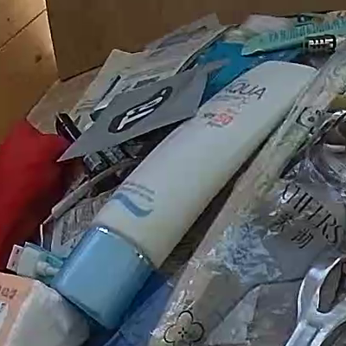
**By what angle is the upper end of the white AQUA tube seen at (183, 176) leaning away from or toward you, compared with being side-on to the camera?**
Away from me by 24 degrees

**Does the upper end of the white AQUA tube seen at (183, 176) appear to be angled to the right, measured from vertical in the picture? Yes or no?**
Yes

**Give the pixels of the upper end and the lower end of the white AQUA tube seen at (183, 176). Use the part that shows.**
(301, 56) and (86, 315)

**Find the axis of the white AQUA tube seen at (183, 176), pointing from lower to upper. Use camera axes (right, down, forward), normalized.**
(0.60, -0.71, 0.37)

